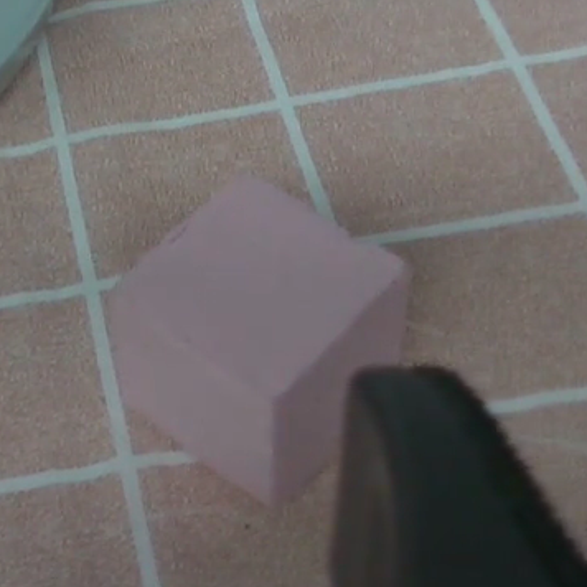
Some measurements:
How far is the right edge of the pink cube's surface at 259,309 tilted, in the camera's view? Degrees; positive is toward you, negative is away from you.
2
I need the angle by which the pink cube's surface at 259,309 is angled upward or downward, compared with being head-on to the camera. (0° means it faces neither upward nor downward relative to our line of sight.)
34 degrees upward
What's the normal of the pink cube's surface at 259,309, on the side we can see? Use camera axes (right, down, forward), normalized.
[-0.01, -0.57, -0.82]
